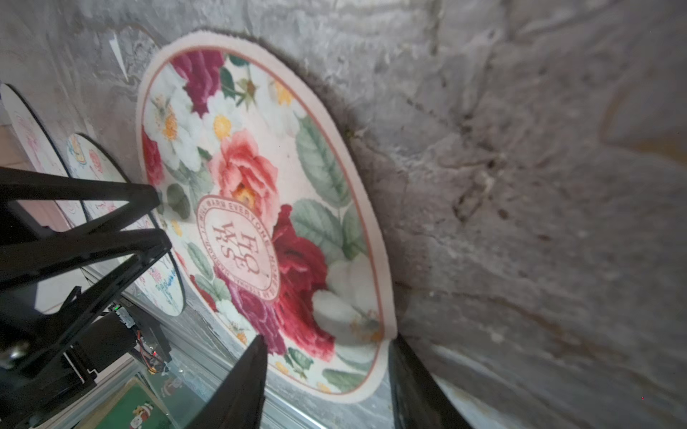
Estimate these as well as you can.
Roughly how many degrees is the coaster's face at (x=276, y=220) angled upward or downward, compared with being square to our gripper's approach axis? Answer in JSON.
{"direction": "down", "degrees": 1}

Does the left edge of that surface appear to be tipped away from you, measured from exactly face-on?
yes

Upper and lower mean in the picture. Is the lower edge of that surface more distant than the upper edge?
yes

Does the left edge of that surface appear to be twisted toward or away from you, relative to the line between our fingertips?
away

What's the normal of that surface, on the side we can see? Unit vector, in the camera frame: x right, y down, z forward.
(-0.47, 0.41, -0.79)

